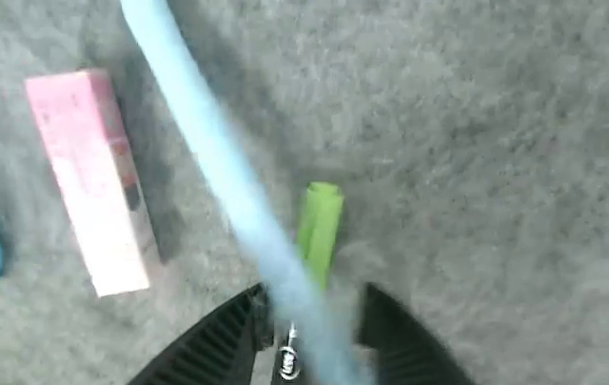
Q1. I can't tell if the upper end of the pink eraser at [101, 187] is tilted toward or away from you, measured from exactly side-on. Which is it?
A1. Toward

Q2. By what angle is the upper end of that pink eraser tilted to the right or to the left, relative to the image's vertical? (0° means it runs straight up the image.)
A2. Left by 16 degrees

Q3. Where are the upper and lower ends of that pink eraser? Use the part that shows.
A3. [68, 71] and [131, 292]

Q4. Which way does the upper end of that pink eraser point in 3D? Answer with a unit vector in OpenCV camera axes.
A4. [-0.14, -0.97, -0.22]

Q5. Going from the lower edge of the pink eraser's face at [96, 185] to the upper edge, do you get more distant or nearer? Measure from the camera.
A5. Nearer

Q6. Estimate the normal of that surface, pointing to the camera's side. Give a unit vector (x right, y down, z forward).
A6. [-0.01, 0.22, -0.97]

